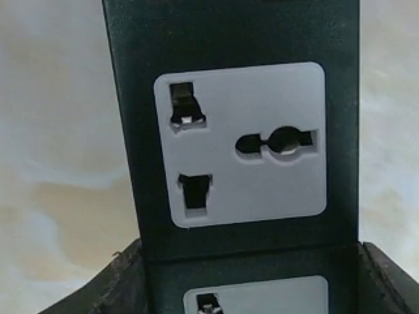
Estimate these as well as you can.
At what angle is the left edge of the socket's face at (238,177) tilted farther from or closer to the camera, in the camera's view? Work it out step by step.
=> Normal (right, down, forward): x=0.01, y=0.34, z=-0.94
Result: 3 degrees closer.
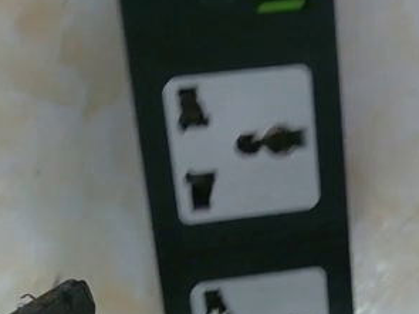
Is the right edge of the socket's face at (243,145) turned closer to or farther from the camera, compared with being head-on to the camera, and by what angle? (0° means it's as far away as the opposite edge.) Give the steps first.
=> Normal (right, down, forward): x=0.01, y=0.14, z=-0.99
Result: 4 degrees farther.
